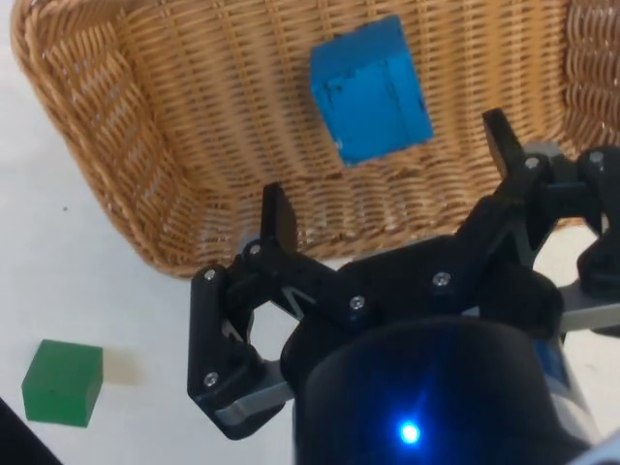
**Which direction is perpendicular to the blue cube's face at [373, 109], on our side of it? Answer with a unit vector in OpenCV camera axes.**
[-0.05, 0.65, -0.76]

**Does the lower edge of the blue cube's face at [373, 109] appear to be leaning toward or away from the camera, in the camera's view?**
Away from the camera.

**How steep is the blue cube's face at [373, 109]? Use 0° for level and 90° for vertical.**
2°.

